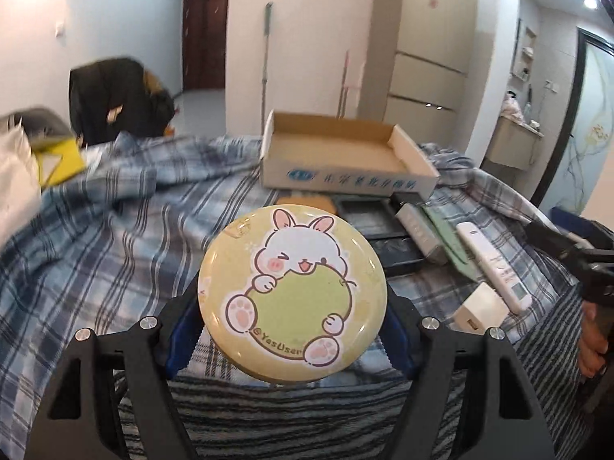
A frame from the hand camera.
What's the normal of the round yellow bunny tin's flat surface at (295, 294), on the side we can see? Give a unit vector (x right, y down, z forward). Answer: [0.10, -0.49, -0.87]
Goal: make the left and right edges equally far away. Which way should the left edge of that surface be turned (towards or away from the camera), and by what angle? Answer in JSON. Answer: {"turn": "away", "degrees": 4}
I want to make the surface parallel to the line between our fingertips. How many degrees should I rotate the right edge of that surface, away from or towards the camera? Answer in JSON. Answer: {"turn": "towards", "degrees": 1}
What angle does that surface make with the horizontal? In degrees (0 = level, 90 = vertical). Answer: 18 degrees.
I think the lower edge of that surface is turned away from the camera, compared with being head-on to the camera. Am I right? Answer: No.
